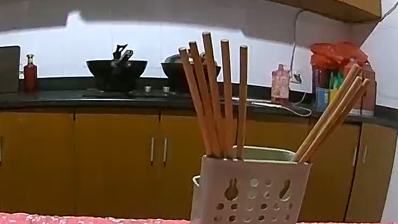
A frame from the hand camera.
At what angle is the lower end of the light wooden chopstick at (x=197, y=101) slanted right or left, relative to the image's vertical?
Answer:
right by 15°
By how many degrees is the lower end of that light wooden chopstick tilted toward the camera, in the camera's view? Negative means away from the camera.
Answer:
-28
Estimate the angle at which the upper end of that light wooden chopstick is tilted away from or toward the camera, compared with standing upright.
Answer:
toward the camera by 26°
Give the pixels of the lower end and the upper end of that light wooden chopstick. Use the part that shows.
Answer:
(x=211, y=156) and (x=181, y=47)
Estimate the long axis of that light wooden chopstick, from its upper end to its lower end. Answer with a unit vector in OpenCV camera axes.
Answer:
[0.22, 0.85, 0.48]
